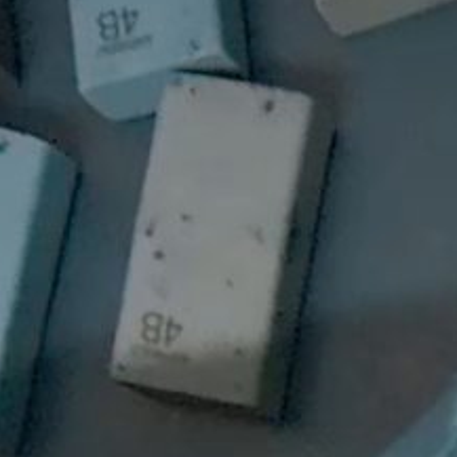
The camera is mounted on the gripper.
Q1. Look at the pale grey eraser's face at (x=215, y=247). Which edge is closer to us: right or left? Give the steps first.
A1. Normal (right, down, forward): x=-0.45, y=-0.34, z=-0.82
Result: The right edge.

